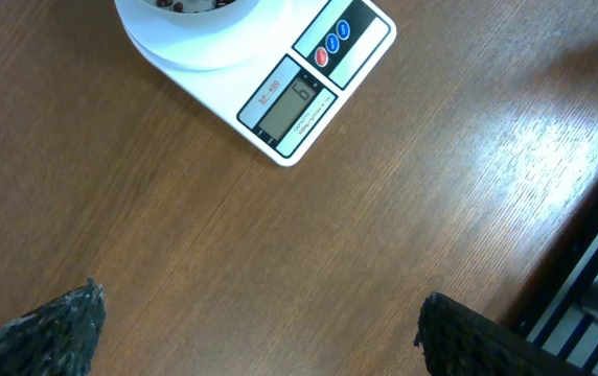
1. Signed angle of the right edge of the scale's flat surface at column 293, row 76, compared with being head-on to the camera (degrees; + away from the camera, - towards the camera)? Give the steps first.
Normal (right, down, forward): (0.15, 0.03, -0.99)
Result: 8
